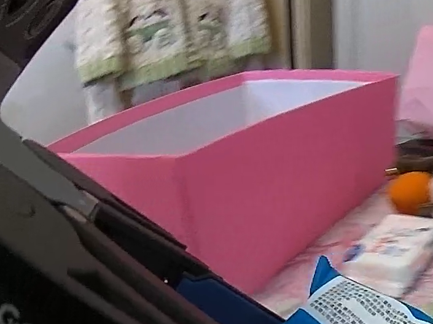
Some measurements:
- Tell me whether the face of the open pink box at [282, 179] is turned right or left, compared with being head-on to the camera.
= right
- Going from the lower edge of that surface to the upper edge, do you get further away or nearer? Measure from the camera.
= nearer
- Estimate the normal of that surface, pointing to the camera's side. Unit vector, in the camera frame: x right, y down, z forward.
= (0.72, 0.08, -0.69)
